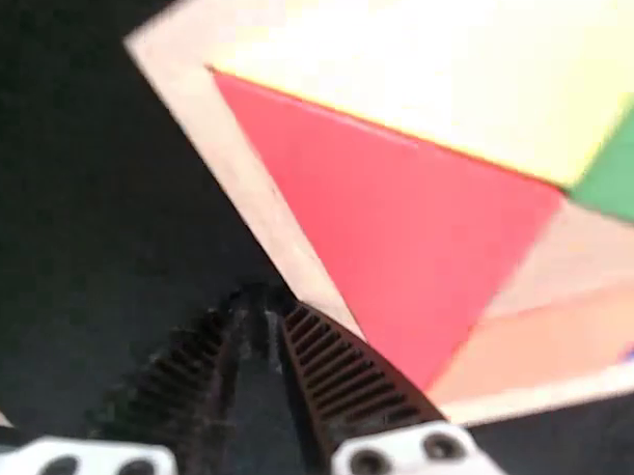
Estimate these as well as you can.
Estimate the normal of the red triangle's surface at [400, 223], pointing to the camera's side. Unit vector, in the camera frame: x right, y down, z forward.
[0.01, 0.52, -0.85]

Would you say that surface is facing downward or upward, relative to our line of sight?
Down.

